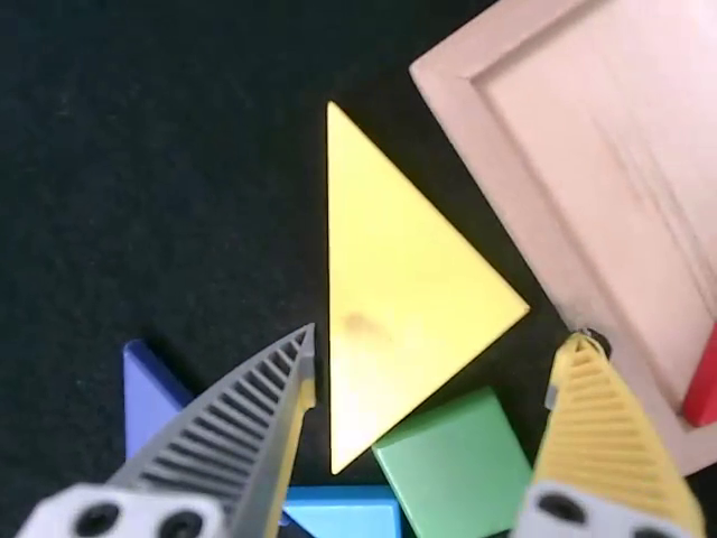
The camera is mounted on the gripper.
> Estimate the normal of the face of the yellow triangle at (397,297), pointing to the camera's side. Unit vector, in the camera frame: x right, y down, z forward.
x=-0.11, y=0.21, z=-0.97
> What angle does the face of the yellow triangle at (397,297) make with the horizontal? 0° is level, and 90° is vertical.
2 deg
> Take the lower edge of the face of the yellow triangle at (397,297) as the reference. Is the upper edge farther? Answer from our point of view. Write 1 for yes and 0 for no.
0
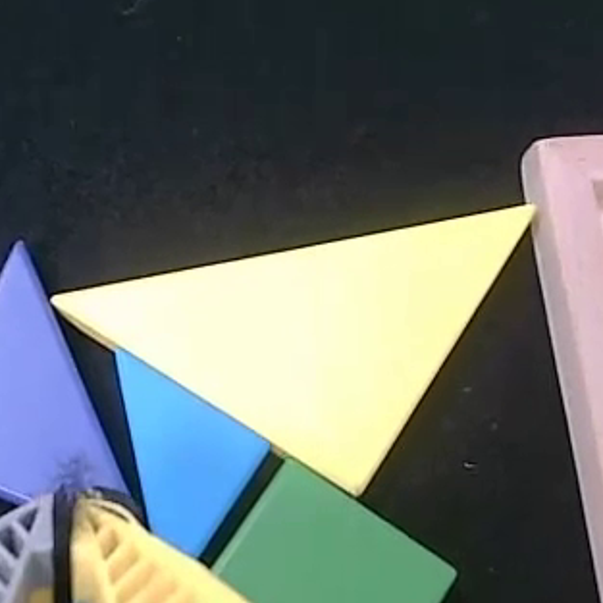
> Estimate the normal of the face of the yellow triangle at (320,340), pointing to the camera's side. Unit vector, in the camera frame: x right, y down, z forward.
x=0.17, y=-0.35, z=-0.92
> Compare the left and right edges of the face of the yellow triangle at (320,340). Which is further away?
right
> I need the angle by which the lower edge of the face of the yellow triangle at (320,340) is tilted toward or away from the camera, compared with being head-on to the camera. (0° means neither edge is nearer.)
18 deg toward
